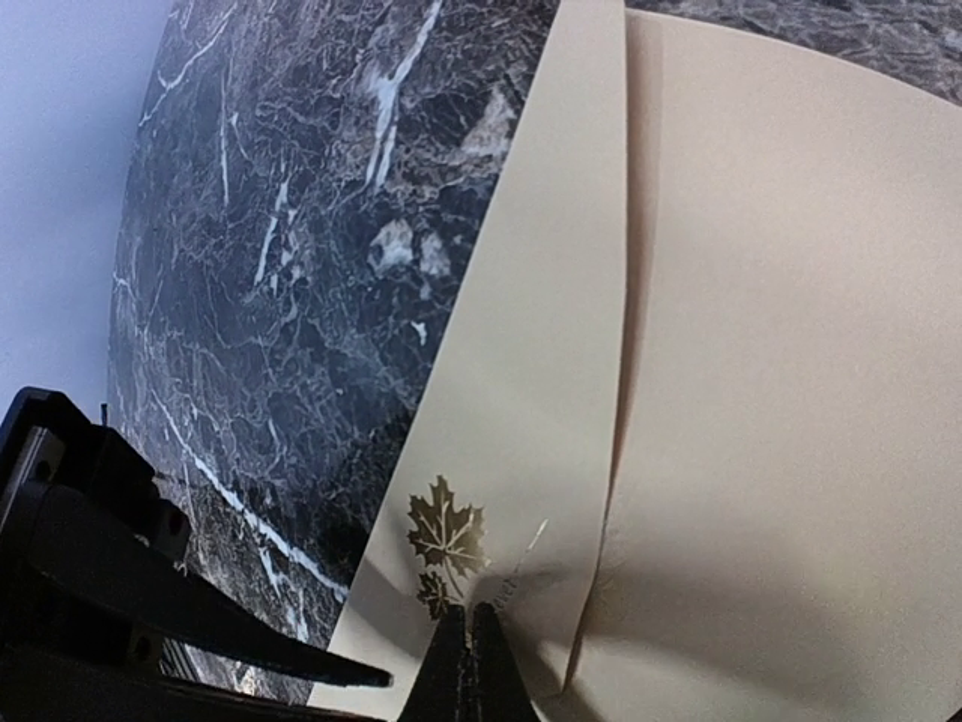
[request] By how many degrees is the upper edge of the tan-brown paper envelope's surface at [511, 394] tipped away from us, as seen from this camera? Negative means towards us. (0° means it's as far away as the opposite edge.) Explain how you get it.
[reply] Normal (right, down, forward): (-0.68, 0.00, -0.73)
Result: -3
